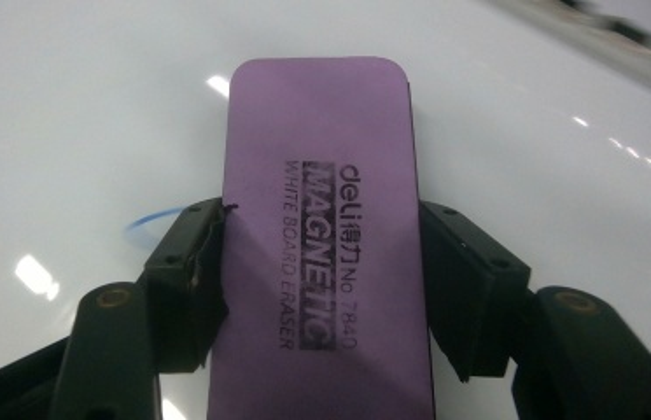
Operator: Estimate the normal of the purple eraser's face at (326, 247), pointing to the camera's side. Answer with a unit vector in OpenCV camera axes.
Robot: x=0.05, y=-0.22, z=-0.97
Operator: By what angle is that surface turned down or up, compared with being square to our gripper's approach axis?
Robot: 30 deg up
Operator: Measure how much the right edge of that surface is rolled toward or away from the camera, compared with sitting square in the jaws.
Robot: 4 deg toward
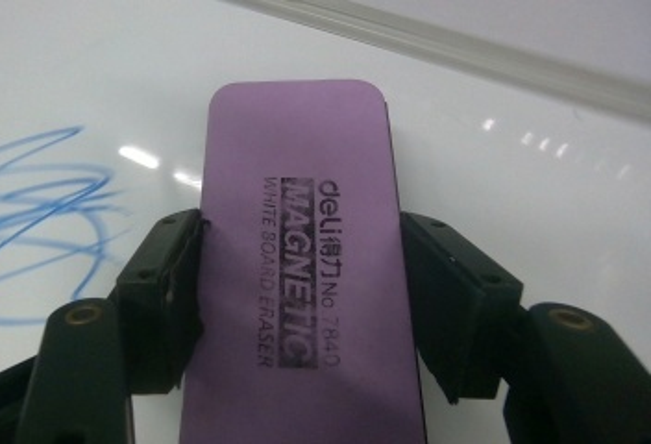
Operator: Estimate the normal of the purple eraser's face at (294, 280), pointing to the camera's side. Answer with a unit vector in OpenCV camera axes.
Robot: x=0.08, y=-0.33, z=-0.94
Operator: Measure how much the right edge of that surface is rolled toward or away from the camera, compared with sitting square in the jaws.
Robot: 5 deg toward
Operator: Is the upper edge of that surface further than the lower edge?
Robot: Yes
